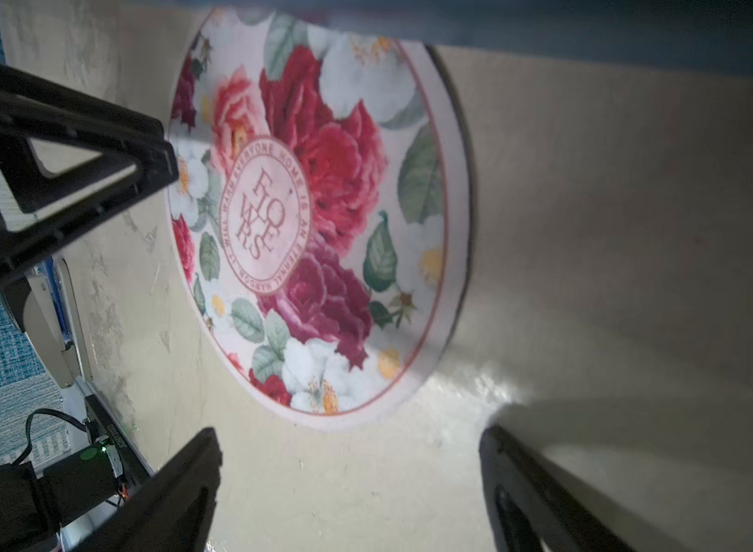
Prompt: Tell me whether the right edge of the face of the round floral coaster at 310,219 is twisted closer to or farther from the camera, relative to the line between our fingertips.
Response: Closer.

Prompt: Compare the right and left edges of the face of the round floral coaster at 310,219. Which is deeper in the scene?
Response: Left.

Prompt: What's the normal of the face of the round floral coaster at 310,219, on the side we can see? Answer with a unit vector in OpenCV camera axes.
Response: (-0.52, 0.20, -0.83)

